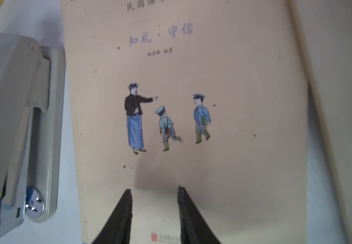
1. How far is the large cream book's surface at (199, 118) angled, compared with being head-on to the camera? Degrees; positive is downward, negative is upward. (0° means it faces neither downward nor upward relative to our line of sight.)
3
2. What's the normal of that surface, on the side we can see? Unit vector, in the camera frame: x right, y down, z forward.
[-0.10, 0.08, -0.99]
